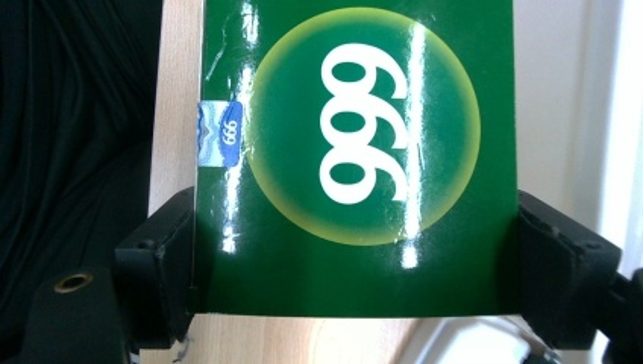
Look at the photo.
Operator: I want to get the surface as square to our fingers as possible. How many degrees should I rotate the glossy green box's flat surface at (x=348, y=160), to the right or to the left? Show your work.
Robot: Normal (right, down, forward): [0.01, -0.06, -1.00]
Fingers: [-0.01, -0.31, 0.95]
Result: 0°
